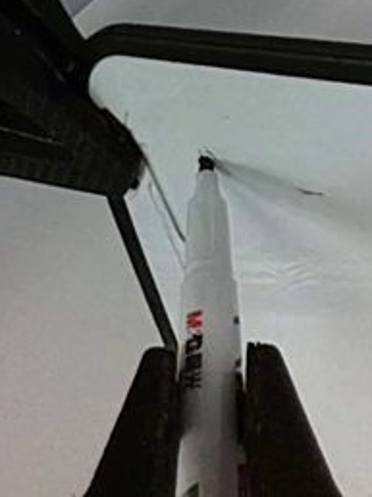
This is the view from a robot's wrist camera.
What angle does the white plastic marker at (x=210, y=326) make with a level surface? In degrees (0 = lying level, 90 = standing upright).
20 degrees
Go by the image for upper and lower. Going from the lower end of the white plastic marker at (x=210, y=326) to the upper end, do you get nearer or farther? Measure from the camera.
farther
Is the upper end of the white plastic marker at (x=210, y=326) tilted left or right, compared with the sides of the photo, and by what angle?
1 degree left
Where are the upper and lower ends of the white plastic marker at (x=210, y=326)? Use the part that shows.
(x=206, y=156) and (x=213, y=496)
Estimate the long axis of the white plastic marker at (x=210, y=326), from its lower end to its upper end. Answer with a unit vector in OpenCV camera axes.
[0.02, -0.66, 0.75]
